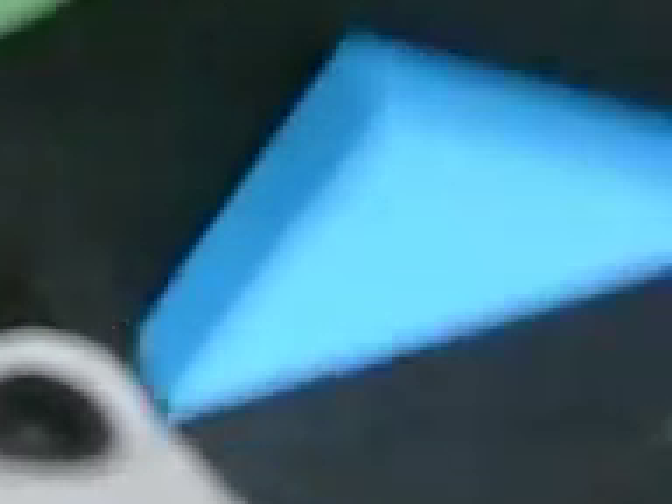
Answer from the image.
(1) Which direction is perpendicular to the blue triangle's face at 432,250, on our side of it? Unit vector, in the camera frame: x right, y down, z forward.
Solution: [0.34, 0.70, -0.62]
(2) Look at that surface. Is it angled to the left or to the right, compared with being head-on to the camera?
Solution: right
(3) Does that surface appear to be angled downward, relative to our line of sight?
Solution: yes
